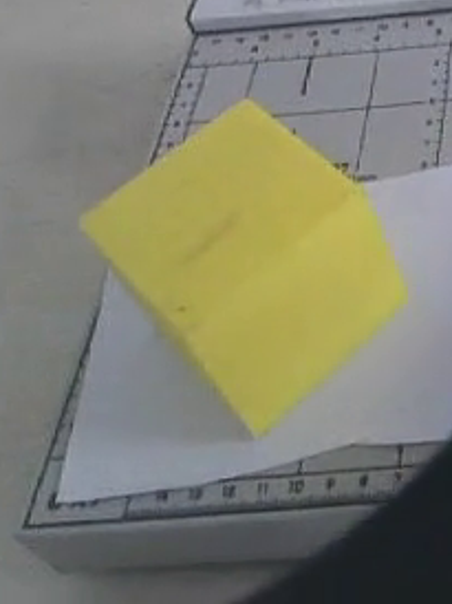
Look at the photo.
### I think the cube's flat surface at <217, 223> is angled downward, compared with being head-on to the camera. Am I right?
no

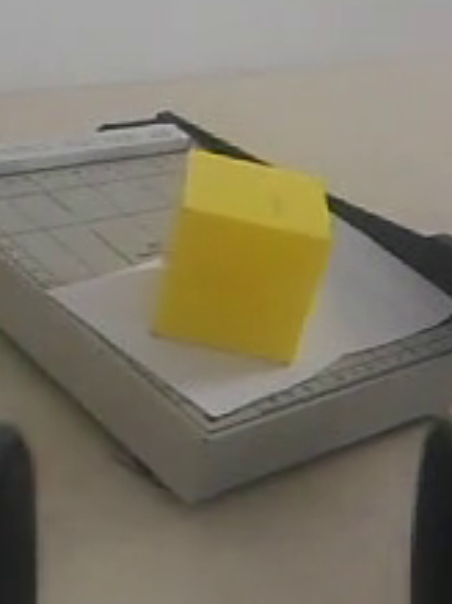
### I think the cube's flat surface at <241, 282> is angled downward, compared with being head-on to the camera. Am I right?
yes

